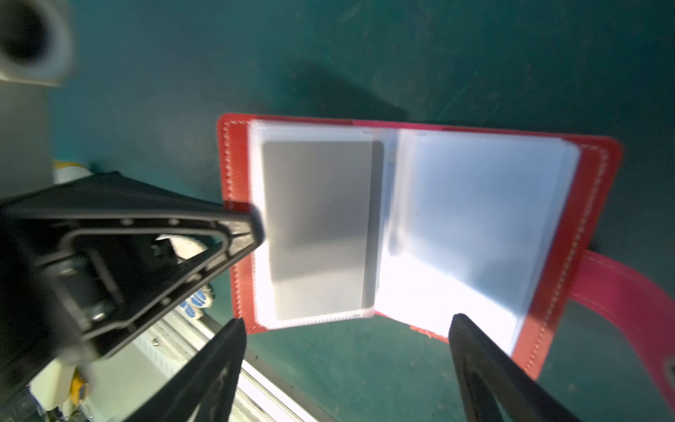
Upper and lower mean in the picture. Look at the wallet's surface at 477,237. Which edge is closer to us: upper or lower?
Upper
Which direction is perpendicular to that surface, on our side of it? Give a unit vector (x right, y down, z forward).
[-0.42, 0.27, -0.86]
